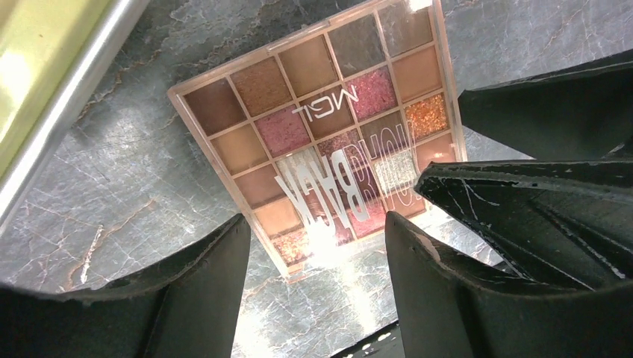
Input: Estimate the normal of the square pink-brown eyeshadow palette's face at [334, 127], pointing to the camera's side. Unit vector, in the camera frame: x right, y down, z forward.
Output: (0.11, 0.41, -0.91)
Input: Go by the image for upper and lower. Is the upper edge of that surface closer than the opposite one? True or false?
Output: true
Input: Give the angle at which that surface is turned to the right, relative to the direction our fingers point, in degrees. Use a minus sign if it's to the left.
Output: 8
